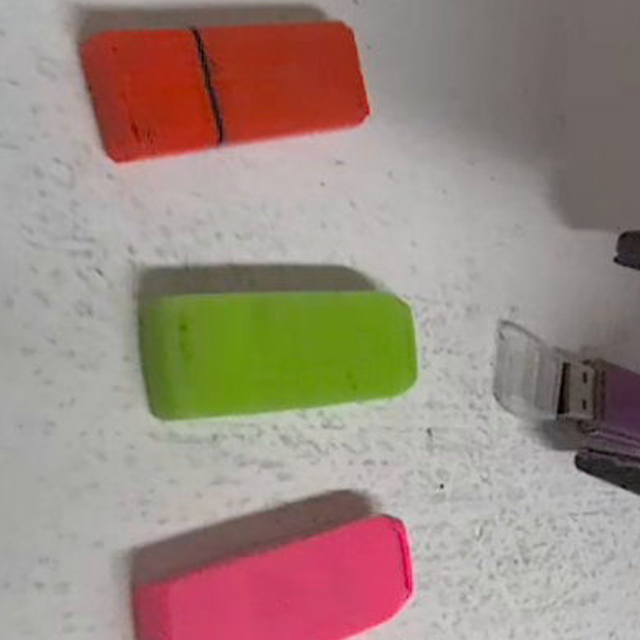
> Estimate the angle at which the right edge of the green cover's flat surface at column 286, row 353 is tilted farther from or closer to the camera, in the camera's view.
43 degrees farther.
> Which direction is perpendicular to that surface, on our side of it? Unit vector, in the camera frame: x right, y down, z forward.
[0.70, -0.09, -0.71]
